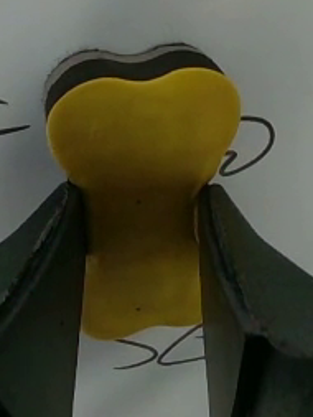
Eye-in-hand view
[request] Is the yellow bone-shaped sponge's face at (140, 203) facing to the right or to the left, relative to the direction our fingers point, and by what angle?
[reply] to the right by 11 deg
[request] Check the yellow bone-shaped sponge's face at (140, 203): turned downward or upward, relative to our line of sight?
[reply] downward
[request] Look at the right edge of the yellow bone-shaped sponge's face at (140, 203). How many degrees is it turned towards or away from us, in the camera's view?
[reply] away from us by 9 deg
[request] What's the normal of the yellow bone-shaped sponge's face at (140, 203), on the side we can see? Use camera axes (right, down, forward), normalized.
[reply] x=0.15, y=0.59, z=-0.79
